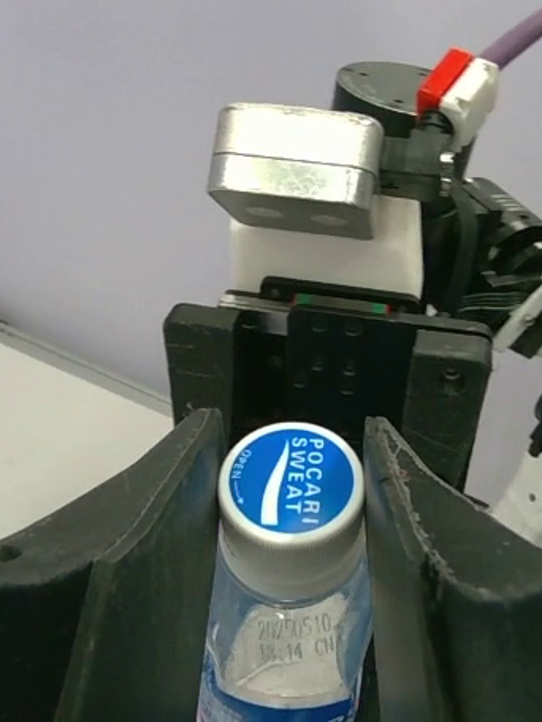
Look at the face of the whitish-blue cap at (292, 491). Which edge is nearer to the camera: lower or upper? Lower.
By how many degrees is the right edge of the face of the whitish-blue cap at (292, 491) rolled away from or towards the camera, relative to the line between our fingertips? Away by 2°.
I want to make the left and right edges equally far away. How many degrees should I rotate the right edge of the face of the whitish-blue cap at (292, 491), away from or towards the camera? Turn it towards the camera by 1°.
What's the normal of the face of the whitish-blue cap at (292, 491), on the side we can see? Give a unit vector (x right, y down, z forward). x=-0.01, y=-0.73, z=-0.69
